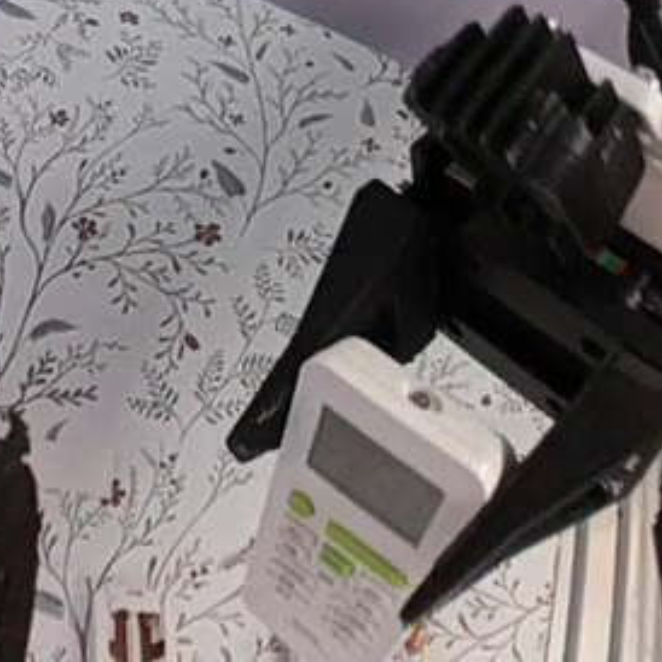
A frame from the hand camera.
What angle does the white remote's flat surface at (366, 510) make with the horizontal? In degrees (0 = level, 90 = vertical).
85 degrees.

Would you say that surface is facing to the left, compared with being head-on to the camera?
Yes.

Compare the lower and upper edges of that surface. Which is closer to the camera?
The upper edge.

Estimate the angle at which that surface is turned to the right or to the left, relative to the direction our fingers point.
To the left by 37 degrees.

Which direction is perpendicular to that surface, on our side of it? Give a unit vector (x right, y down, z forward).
[-0.62, 0.43, -0.66]

